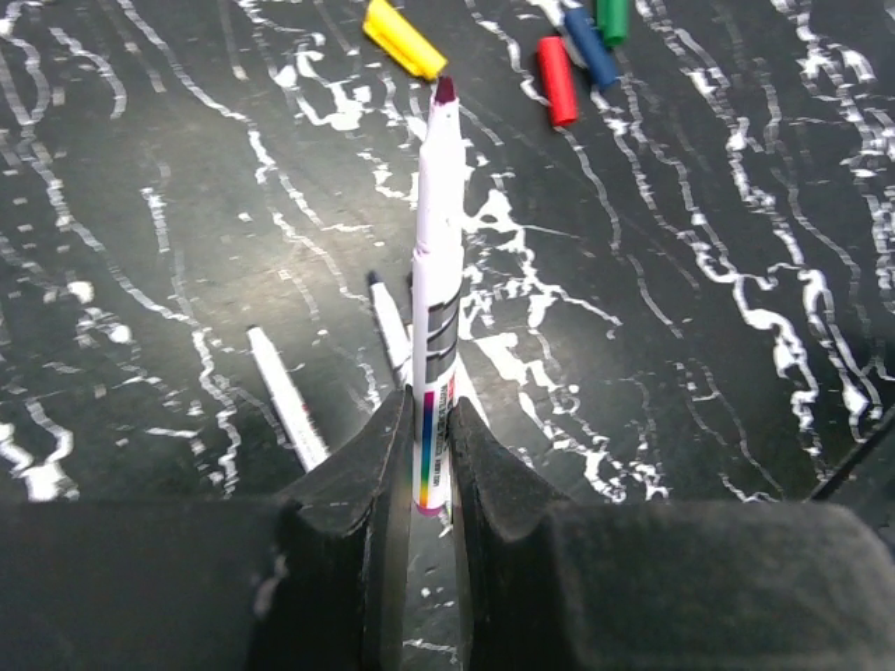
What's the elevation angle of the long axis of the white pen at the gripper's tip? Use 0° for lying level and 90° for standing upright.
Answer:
42°.
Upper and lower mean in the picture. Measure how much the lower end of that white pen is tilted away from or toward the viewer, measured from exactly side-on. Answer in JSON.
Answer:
{"direction": "away", "degrees": 44}
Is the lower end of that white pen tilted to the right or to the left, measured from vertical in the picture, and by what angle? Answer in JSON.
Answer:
{"direction": "left", "degrees": 2}
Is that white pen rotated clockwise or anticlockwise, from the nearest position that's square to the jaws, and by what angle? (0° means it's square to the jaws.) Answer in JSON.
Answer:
{"direction": "clockwise", "degrees": 2}
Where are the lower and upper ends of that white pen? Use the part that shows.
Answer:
(x=429, y=513) and (x=445, y=77)
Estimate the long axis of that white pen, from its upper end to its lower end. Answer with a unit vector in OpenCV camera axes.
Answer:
[-0.04, 0.76, 0.65]
